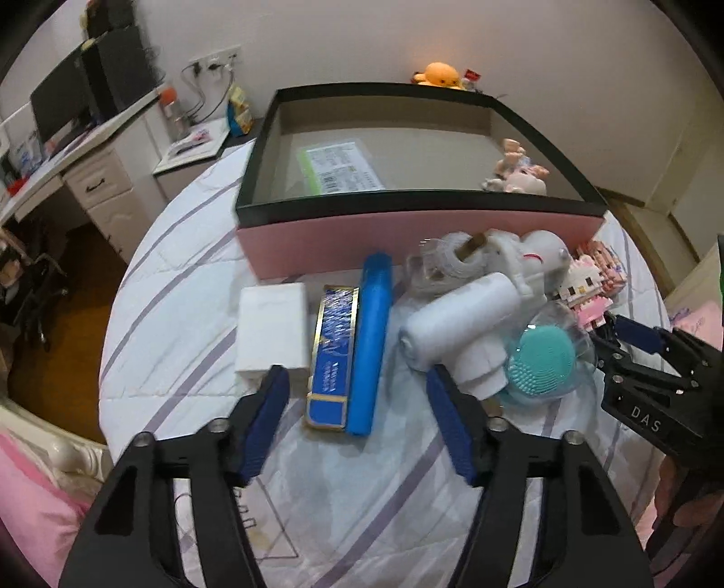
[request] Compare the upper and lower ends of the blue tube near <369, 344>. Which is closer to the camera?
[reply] Lower
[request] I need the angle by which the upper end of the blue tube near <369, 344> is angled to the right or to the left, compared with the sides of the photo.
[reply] Right by 7 degrees
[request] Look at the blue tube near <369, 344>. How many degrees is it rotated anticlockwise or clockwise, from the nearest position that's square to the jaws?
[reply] Clockwise by 11 degrees
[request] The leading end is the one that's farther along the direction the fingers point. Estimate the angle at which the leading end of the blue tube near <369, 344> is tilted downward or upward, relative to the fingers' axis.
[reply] Up by 47 degrees
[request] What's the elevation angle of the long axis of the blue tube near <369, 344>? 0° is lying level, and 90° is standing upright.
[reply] 3 degrees
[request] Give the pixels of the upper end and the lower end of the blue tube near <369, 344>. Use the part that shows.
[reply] <380, 253> and <357, 435>
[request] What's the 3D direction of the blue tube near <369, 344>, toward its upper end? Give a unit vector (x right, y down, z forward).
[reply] x=0.13, y=-0.87, z=0.48
